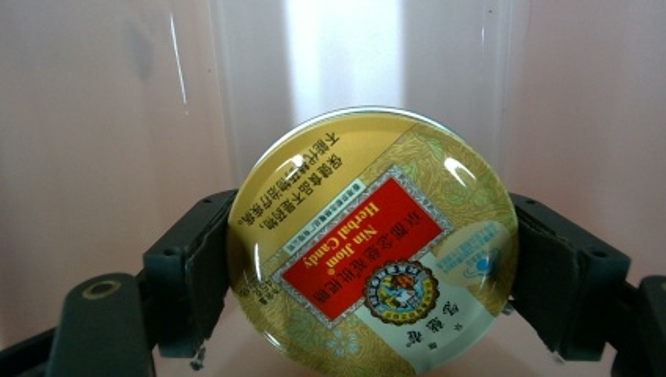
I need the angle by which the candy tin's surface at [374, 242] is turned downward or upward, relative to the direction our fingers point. 5 degrees upward
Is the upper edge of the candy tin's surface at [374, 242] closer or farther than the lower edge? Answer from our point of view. Closer
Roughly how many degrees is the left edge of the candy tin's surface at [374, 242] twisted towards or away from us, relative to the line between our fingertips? 3 degrees away from us
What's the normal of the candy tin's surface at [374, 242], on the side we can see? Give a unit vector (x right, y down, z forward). x=-0.04, y=0.23, z=-0.97
